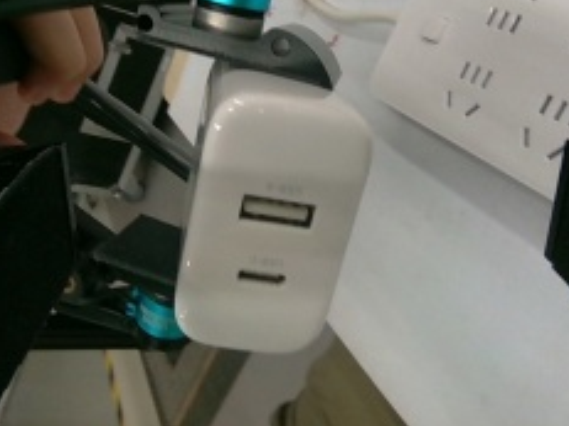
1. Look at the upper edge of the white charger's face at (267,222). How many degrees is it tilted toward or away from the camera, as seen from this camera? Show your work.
Normal (right, down, forward): [0.07, 0.40, -0.91]
Result: Toward by 25 deg
